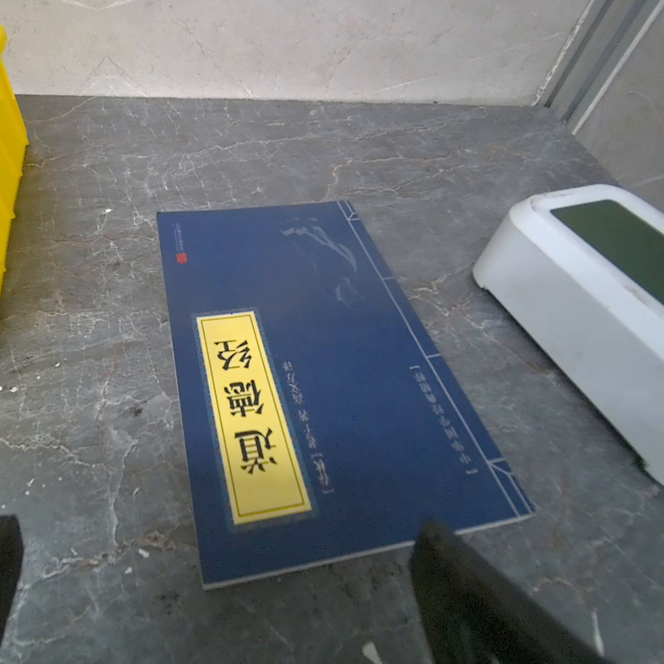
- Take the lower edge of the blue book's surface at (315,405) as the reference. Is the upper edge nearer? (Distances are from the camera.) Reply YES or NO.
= NO
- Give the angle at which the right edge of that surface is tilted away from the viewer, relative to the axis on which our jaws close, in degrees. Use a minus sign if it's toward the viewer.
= 2
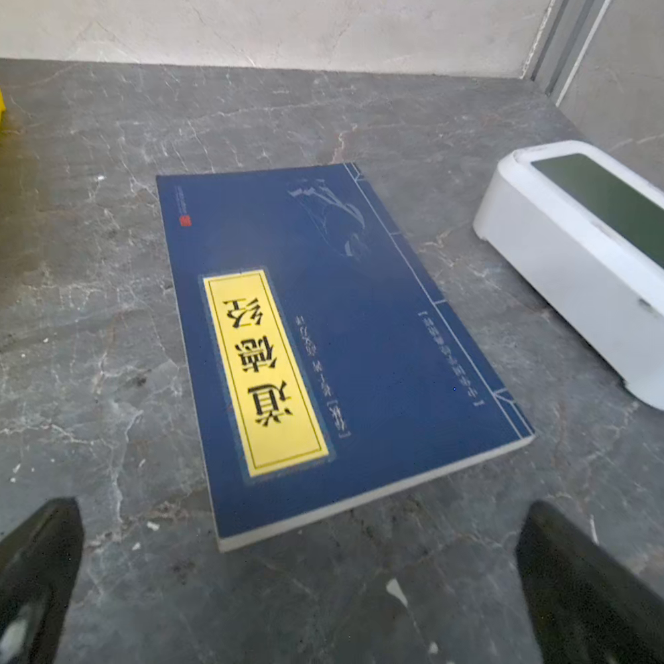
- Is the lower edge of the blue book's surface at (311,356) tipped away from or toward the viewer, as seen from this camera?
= toward the viewer
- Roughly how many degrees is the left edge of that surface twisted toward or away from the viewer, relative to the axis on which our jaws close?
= toward the viewer by 6°
